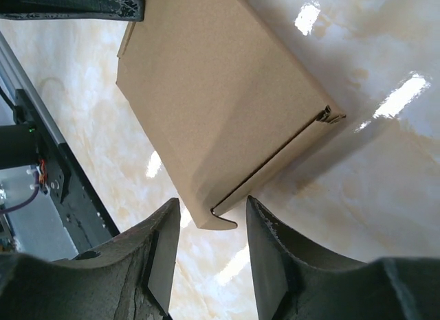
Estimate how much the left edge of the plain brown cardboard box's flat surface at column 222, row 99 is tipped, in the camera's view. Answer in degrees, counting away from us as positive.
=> 38
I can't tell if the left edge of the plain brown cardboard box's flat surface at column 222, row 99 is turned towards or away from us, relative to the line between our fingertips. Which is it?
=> Away.
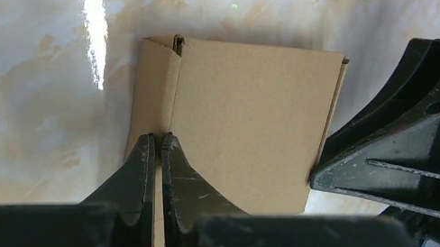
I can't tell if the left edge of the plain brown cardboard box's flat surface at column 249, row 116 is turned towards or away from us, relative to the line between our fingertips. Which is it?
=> Towards.
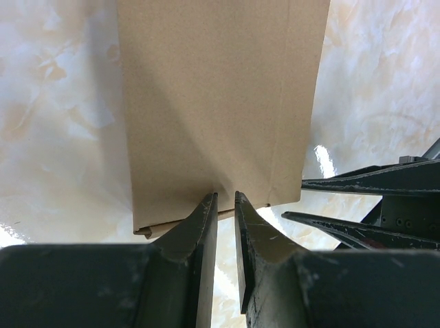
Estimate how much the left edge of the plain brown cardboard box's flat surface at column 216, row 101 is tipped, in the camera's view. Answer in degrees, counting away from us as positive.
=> -24
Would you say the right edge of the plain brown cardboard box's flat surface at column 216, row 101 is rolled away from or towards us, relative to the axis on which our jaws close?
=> Away.
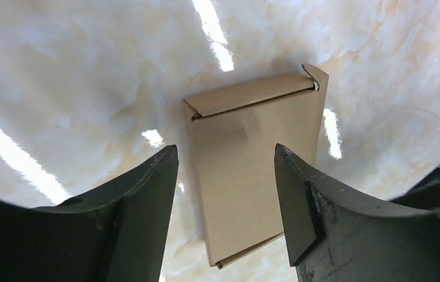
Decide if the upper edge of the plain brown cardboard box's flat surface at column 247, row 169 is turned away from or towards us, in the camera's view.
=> Towards.
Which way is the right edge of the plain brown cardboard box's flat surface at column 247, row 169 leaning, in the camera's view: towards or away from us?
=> Away.
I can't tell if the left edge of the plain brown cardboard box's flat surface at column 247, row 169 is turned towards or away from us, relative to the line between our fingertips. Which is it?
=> Towards.
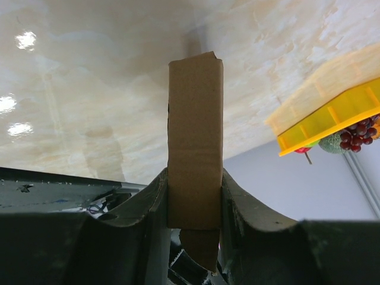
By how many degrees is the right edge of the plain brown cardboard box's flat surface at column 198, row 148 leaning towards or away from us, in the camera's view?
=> Towards by 2 deg.
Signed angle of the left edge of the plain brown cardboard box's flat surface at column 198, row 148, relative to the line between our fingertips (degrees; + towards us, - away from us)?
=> -2
